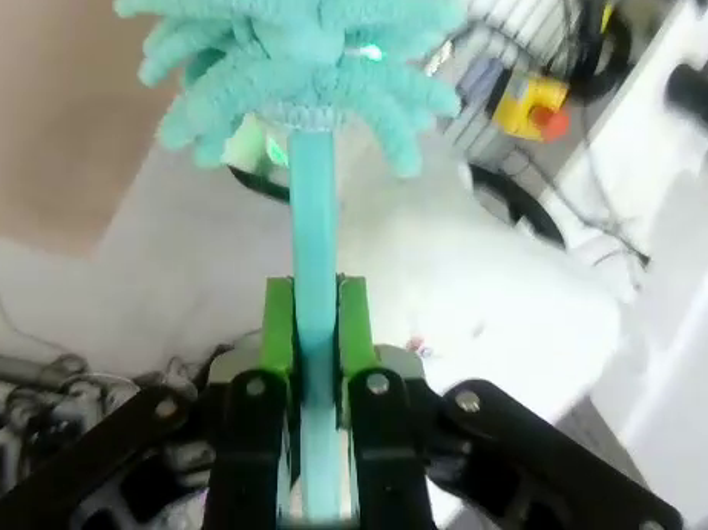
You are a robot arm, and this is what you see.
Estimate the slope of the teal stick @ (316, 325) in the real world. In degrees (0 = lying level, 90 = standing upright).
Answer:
21 degrees
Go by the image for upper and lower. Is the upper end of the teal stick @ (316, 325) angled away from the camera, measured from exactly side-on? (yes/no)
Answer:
No
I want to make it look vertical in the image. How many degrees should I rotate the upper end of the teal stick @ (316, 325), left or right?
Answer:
Turn it right by 1 degree
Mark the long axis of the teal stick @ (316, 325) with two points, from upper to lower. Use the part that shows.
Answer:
(313, 130) and (319, 520)
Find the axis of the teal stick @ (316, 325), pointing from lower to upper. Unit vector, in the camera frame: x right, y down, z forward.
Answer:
x=0.01, y=-0.92, z=-0.38
